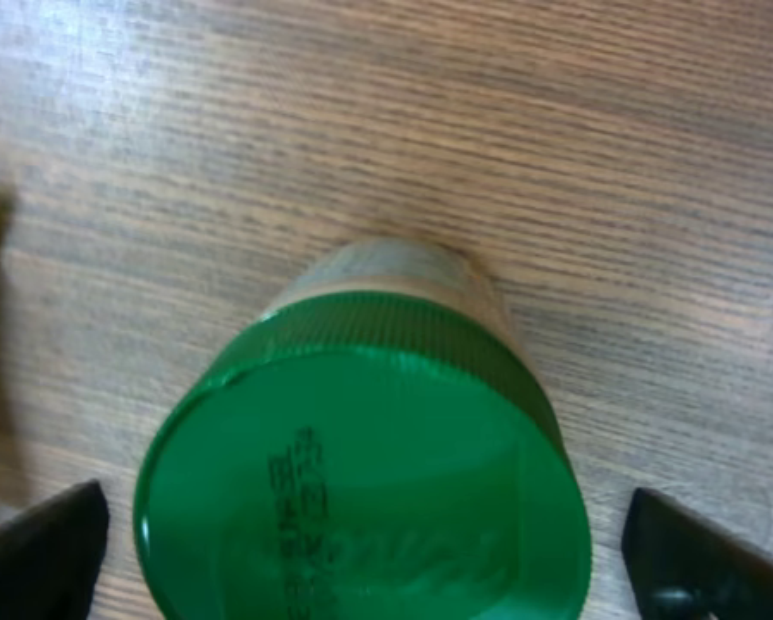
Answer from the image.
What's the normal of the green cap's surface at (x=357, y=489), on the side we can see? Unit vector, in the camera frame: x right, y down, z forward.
x=-0.06, y=0.27, z=-0.96

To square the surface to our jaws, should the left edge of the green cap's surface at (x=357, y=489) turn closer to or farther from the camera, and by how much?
Turn it 5° closer to the camera.

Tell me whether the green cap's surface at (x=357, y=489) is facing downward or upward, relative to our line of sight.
Down.

